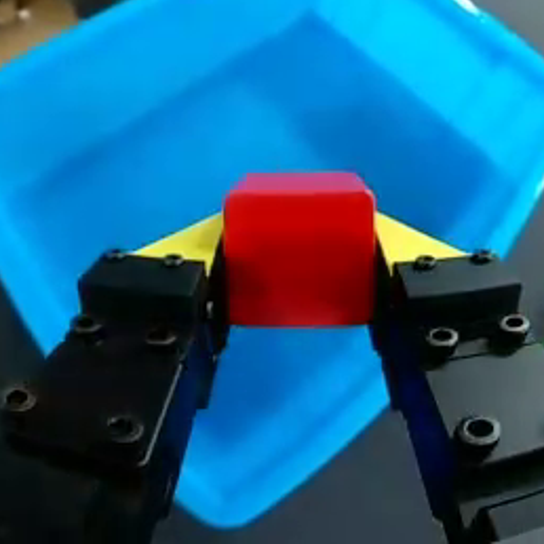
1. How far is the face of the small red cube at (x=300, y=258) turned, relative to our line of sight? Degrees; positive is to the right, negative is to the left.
-2
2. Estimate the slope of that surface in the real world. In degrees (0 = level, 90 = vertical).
34°.
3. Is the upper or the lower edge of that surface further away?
The lower edge.
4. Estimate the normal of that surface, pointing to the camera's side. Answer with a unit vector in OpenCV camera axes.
x=-0.10, y=0.33, z=-0.94
